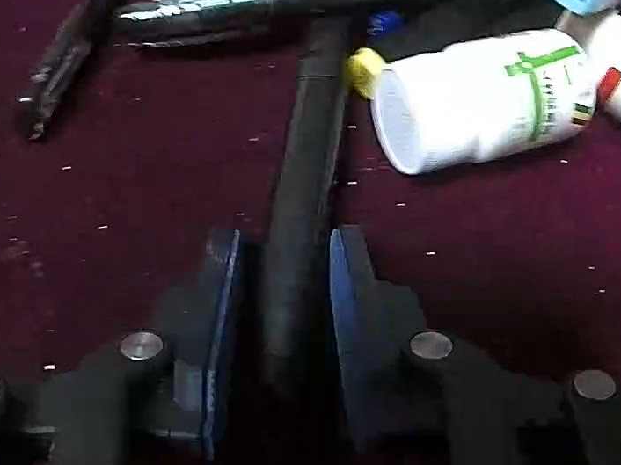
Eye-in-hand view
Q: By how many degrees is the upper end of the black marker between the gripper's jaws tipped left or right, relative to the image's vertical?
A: right by 7°
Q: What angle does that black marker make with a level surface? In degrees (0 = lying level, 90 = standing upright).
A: 1°
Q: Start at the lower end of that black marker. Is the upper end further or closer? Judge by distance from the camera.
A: further
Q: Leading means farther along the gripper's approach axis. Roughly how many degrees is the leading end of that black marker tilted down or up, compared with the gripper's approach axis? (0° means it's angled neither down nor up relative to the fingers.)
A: up by 40°
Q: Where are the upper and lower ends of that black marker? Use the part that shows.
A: 326,14 and 277,401
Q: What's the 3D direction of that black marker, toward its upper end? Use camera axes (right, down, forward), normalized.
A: (0.11, -0.92, 0.37)
